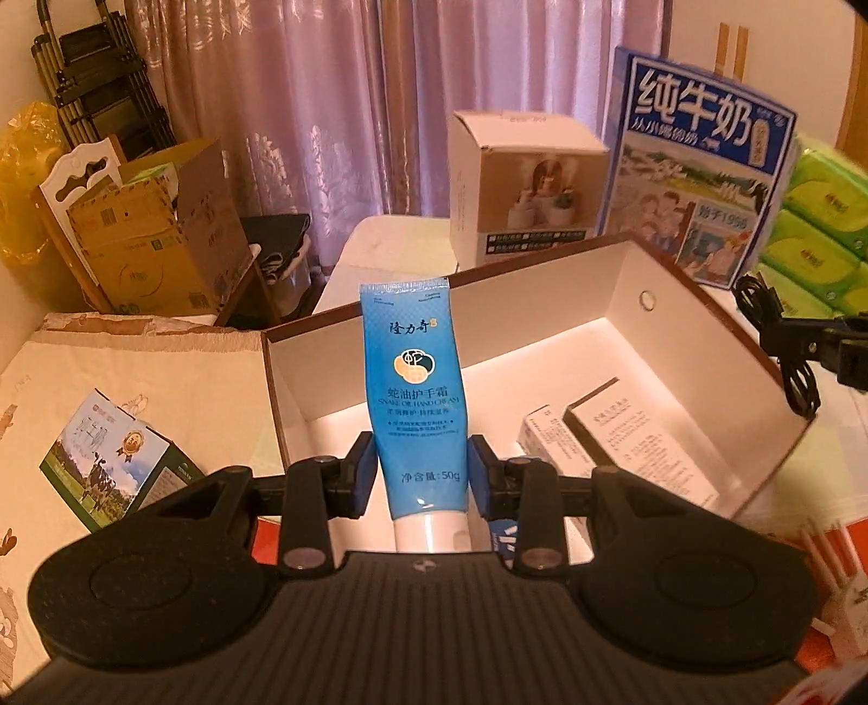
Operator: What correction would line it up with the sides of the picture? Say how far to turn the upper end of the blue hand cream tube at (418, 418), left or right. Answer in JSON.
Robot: {"turn": "right", "degrees": 6}
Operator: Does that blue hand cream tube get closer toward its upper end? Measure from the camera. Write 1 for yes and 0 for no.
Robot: 0
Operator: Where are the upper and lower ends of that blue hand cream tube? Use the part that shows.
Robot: (405, 280) and (432, 555)
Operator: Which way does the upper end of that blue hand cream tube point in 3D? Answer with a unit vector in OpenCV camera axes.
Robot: (-0.11, -0.88, 0.47)
